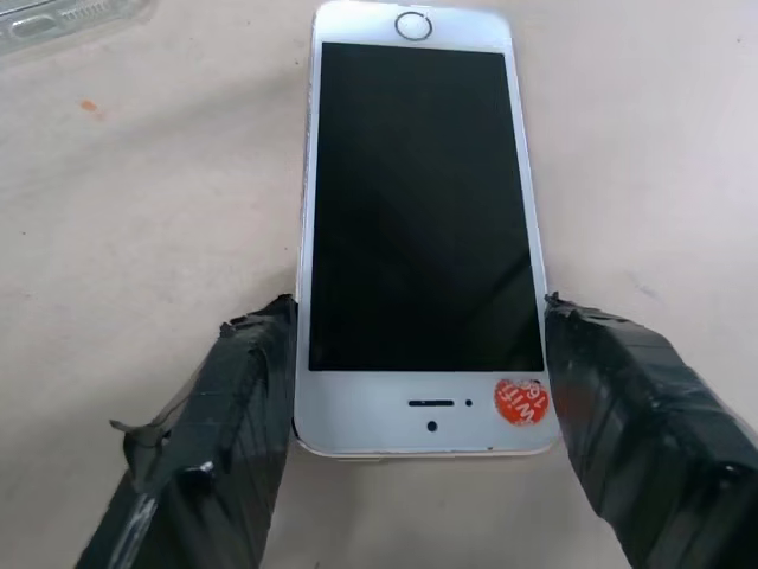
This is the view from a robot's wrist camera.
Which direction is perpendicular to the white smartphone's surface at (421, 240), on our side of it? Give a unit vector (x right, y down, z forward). x=0.10, y=-0.34, z=-0.94
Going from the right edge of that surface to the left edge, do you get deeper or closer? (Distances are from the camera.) closer
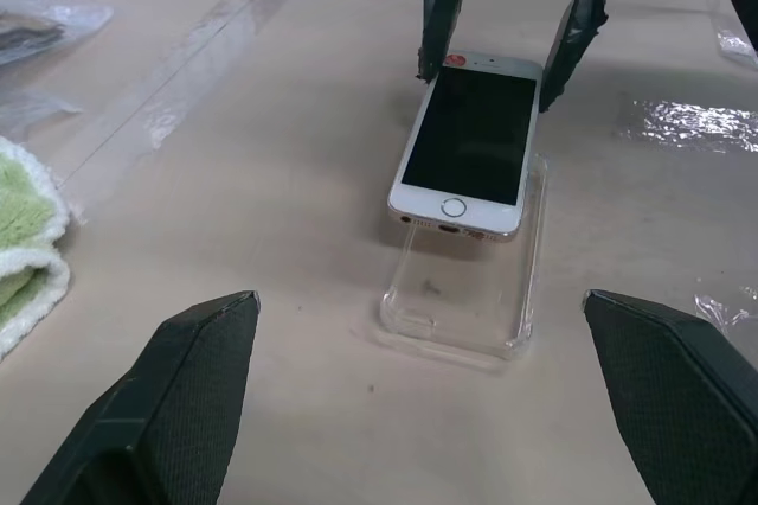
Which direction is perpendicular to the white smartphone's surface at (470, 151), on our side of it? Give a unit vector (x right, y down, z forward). x=-0.02, y=-0.60, z=-0.80
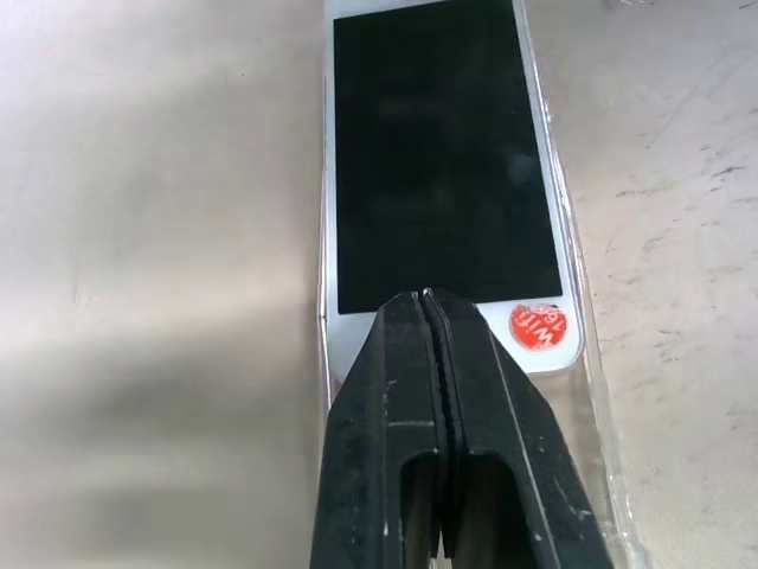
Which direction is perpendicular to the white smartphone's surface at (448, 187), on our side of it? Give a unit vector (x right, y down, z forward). x=-0.16, y=-0.34, z=-0.93
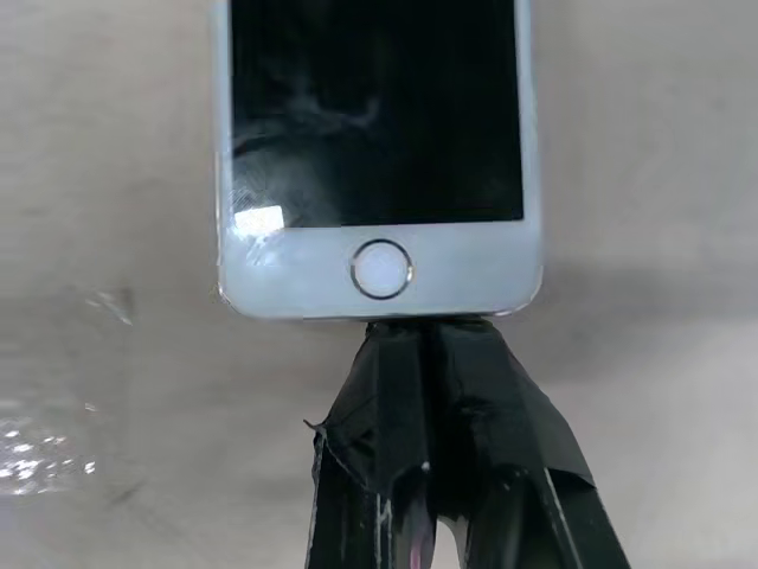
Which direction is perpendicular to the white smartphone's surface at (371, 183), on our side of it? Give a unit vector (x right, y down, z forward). x=0.04, y=0.07, z=-1.00
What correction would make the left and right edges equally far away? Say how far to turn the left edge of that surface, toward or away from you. turn it 1 degree away from me
